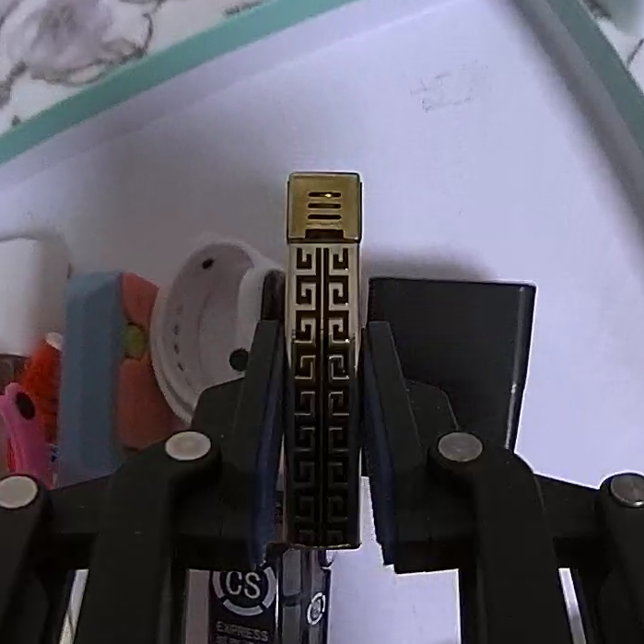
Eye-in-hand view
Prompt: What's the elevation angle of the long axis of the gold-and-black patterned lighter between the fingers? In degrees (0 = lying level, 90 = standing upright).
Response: 7 deg.

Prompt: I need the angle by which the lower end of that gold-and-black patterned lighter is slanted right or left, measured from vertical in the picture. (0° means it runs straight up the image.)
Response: Left by 1 deg.

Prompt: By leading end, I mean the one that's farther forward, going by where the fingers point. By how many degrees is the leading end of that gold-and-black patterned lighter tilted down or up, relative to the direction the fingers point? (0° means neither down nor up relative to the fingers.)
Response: Up by 59 deg.

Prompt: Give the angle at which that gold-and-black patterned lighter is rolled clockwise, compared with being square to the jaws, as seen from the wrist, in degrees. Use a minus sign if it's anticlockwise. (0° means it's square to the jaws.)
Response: 1

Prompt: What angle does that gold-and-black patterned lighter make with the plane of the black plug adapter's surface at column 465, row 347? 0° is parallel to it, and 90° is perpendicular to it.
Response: 2 deg.

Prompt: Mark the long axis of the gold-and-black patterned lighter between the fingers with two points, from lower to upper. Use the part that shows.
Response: column 321, row 550 and column 327, row 171

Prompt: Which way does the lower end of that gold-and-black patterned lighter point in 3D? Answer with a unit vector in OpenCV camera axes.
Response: x=-0.01, y=1.00, z=-0.05

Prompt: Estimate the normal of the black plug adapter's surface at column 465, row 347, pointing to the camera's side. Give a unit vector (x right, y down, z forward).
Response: x=-0.24, y=-0.08, z=-0.97

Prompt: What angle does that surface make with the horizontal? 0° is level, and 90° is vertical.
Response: 6 deg.

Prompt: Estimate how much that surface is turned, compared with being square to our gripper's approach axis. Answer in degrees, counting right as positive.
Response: -18

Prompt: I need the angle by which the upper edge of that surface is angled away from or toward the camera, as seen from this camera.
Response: Away from the camera by 2 deg.

